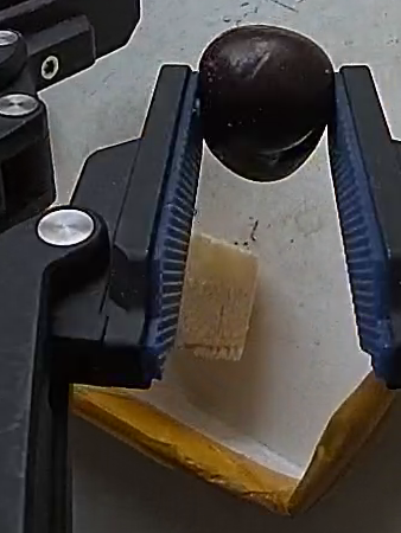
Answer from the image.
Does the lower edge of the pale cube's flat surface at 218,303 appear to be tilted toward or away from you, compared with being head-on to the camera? away
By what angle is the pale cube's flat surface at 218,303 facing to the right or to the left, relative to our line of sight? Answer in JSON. {"direction": "right", "degrees": 40}
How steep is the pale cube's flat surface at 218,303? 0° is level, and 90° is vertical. 61 deg
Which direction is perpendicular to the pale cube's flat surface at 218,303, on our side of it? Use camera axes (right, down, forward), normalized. [0.61, 0.15, -0.78]
